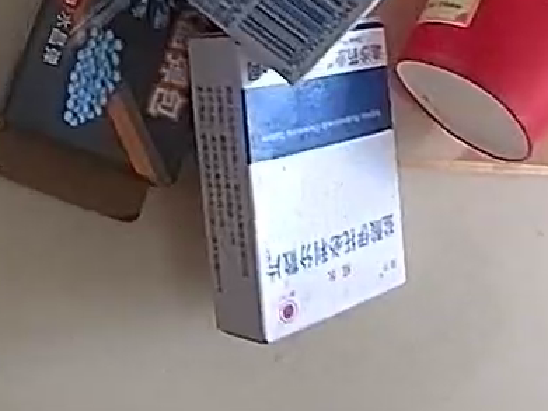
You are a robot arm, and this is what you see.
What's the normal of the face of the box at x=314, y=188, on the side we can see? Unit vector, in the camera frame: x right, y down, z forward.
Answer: x=0.68, y=0.10, z=-0.73
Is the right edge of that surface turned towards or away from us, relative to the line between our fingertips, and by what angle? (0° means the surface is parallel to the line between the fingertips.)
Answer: Away from us by 43 degrees
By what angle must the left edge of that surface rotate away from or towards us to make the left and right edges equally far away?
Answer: Turn it away from us by 46 degrees
